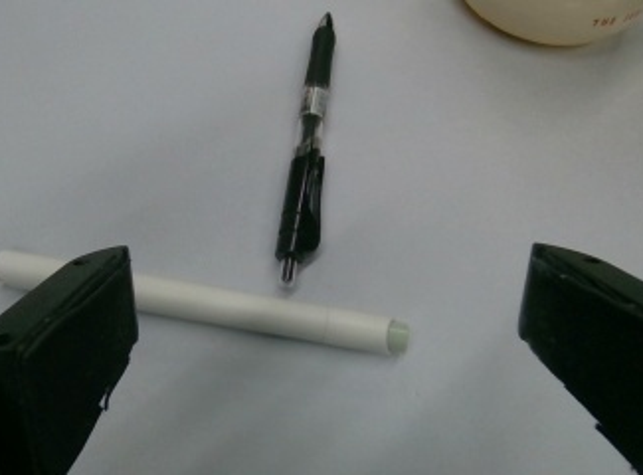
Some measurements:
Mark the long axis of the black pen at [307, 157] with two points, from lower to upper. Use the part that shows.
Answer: [291, 286] and [325, 14]
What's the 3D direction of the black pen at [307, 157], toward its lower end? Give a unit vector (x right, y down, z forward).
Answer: x=-0.09, y=0.90, z=-0.44
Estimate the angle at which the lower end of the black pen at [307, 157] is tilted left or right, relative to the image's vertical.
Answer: Left by 7°.
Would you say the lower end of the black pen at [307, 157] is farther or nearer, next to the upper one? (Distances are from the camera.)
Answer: Nearer.
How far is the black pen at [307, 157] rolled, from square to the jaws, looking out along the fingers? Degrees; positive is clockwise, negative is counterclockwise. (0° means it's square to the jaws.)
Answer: 10
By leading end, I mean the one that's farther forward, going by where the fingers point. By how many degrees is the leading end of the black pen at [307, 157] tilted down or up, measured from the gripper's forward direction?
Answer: Up by 47°.
